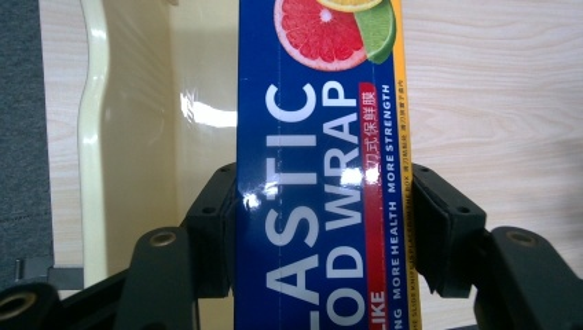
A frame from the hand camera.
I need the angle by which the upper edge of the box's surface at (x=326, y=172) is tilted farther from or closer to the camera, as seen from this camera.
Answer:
7° farther from the camera
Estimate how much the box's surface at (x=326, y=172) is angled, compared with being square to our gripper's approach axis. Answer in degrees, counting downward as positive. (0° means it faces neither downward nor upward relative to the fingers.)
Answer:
-25
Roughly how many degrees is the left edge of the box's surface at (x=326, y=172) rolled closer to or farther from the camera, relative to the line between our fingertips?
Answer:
2° closer to the camera
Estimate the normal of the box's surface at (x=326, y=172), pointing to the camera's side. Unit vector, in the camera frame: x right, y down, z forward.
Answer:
[0.04, -0.14, -0.99]
